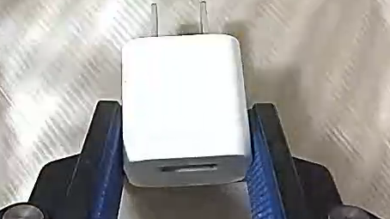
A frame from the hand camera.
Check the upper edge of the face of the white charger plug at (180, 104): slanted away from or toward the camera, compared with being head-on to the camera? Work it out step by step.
Normal (right, down, forward): (0.00, -0.36, -0.93)
Result: away from the camera
